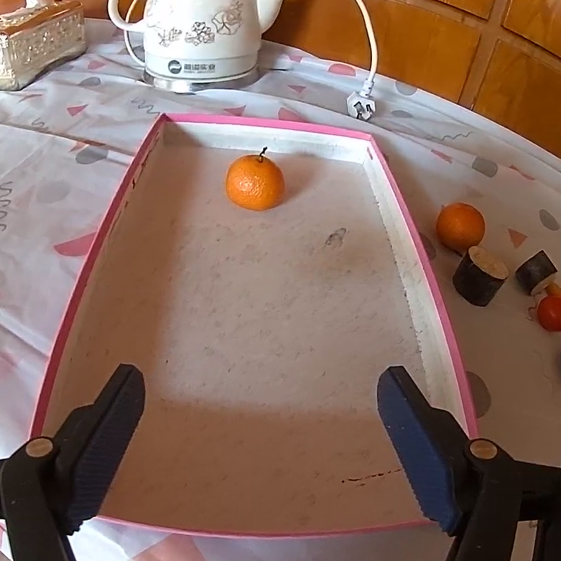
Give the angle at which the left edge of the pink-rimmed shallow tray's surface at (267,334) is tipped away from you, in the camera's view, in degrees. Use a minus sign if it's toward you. -9
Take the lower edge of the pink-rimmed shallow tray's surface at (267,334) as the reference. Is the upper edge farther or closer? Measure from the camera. Farther
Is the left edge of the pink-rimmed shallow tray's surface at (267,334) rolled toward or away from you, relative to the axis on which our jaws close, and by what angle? Toward by 5 degrees
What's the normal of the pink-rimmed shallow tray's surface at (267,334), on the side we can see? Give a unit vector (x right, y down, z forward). (0.15, -0.64, -0.75)
